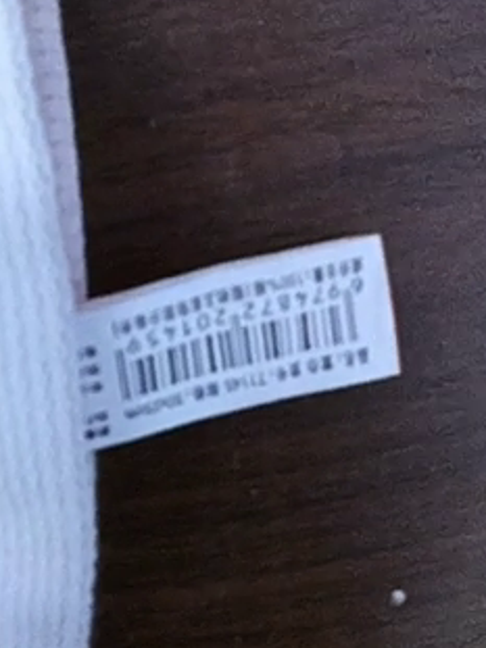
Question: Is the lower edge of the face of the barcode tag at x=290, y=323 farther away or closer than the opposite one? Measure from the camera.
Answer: Farther away

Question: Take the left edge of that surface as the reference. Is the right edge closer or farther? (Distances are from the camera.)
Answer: Farther

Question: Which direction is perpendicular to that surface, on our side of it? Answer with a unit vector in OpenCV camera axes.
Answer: [0.19, 0.20, -0.96]

